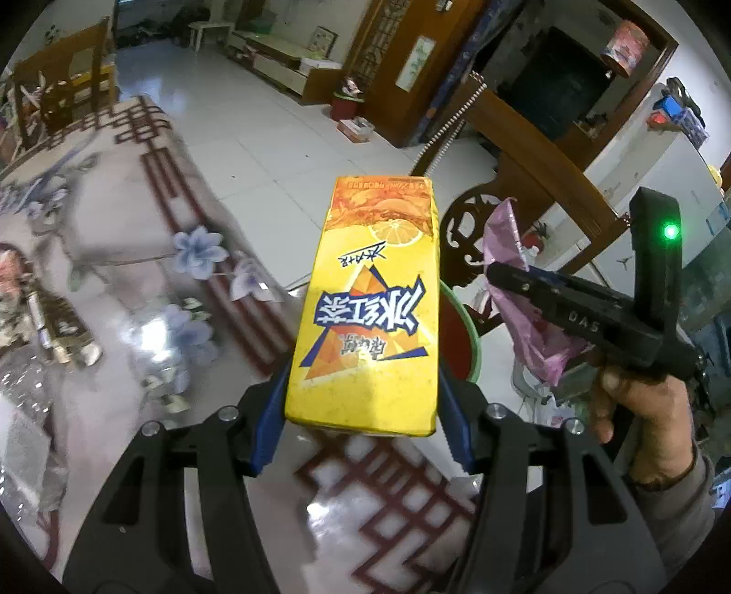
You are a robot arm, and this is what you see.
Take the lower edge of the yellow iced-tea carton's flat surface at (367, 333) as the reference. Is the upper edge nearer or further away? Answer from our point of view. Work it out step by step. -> Normal (right, down, forward): x=-0.06, y=-0.42, z=-0.91
Result: further away
